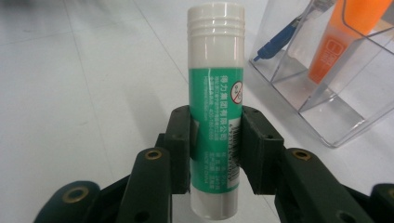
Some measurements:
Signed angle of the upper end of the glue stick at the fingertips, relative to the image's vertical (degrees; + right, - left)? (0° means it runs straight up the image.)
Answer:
1
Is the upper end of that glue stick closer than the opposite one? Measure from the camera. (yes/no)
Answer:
yes
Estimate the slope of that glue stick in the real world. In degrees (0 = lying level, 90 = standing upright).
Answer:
44°
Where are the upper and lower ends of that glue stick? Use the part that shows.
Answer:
(215, 2) and (213, 219)
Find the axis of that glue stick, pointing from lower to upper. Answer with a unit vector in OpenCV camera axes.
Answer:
(0.00, -0.99, -0.14)
